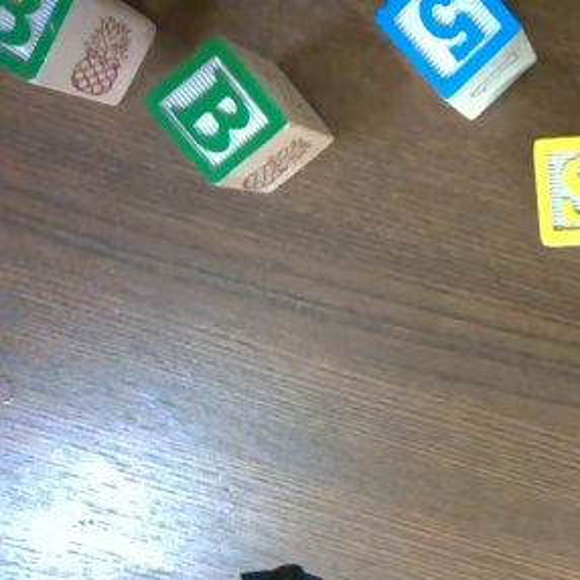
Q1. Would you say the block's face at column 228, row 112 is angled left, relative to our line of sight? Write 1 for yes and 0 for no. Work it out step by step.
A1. Normal (right, down, forward): (-0.47, 0.06, -0.88)
Result: 1

